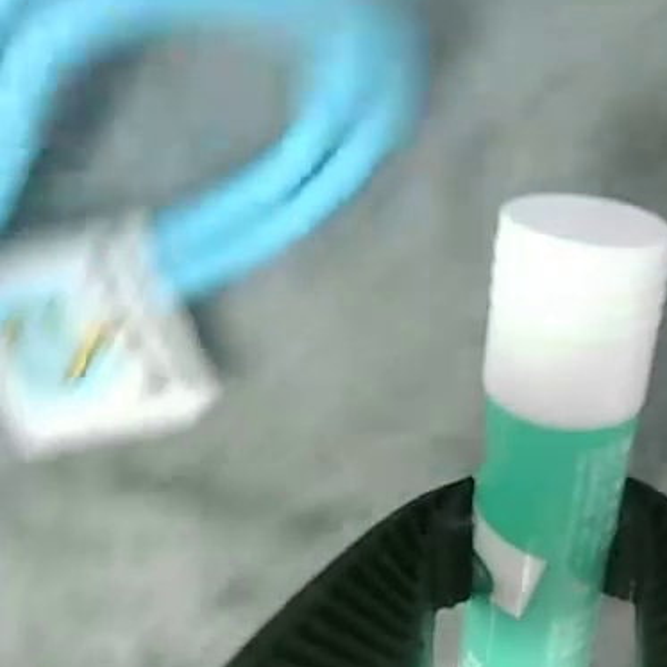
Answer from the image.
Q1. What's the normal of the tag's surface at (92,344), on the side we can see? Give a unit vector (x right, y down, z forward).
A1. x=-0.26, y=0.35, z=-0.90

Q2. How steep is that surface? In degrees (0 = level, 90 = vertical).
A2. 3 degrees.

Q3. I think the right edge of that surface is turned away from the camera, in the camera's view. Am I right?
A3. No.

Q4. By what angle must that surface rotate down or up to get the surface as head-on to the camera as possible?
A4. Turn it up by 25 degrees.

